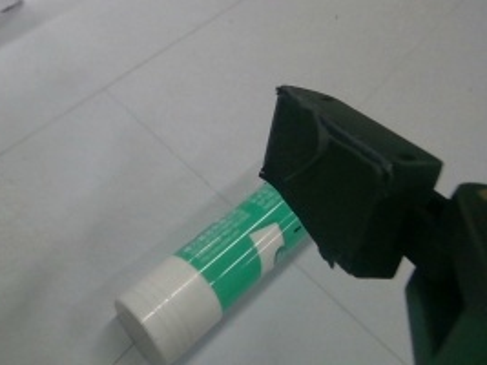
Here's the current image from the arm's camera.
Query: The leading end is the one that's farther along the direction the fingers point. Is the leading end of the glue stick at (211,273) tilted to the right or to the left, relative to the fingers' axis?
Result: To the right.
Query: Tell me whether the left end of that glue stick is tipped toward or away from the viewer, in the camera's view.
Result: Toward the viewer.
